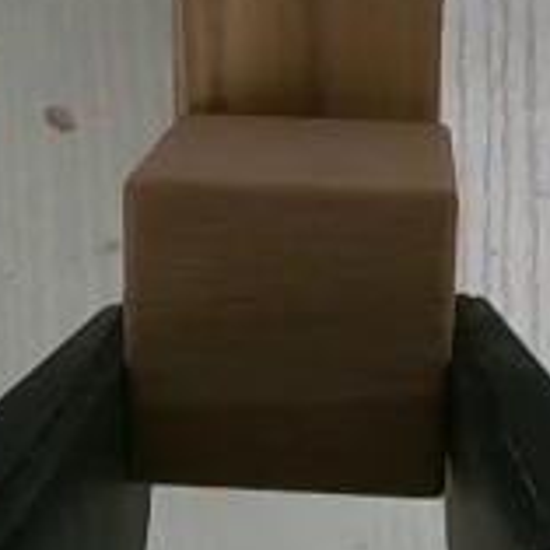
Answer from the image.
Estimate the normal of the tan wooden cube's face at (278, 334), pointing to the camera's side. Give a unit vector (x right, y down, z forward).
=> (-0.06, 0.23, -0.97)
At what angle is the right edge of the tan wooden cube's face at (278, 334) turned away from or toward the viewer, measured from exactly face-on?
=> 3° toward
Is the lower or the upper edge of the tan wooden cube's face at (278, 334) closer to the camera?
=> upper
